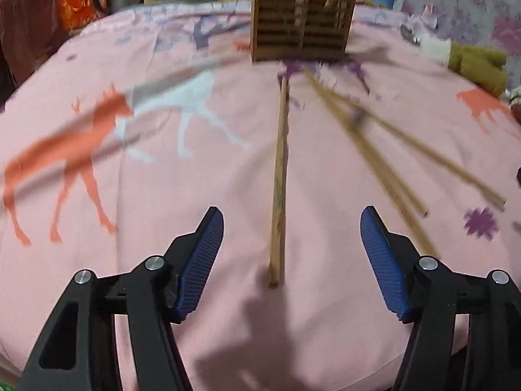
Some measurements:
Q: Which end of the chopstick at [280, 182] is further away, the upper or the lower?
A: Upper.
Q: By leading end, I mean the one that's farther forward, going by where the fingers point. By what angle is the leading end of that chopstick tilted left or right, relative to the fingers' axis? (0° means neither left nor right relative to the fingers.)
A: 0°.
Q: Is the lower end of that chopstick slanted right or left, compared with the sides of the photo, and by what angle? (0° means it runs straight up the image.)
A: Left by 3°.
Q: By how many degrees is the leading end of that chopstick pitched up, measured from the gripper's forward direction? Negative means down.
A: 24
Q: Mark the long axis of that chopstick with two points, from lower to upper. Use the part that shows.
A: [276, 287] and [285, 76]
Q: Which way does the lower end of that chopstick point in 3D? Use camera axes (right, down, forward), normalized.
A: [-0.09, 0.77, -0.63]
